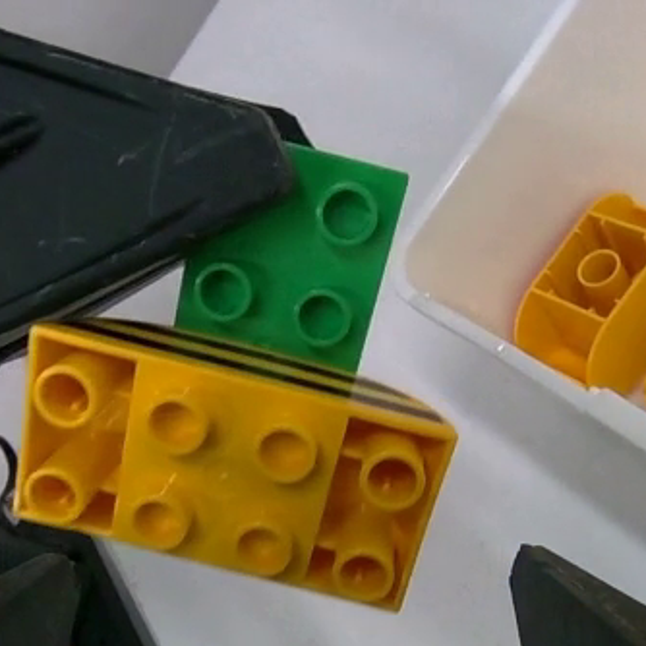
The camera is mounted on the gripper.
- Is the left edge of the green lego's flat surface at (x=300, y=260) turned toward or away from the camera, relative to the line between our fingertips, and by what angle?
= 1° away
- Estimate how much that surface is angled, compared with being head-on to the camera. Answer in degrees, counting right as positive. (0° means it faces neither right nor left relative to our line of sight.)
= -3
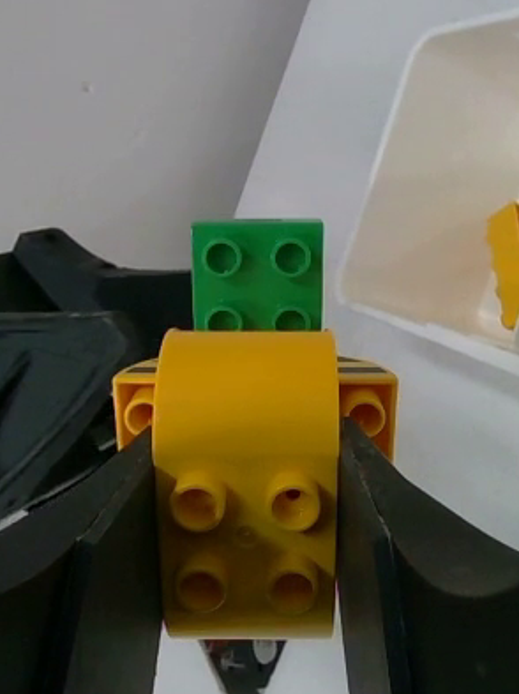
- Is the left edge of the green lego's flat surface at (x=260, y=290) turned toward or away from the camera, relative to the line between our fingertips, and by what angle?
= 9° away
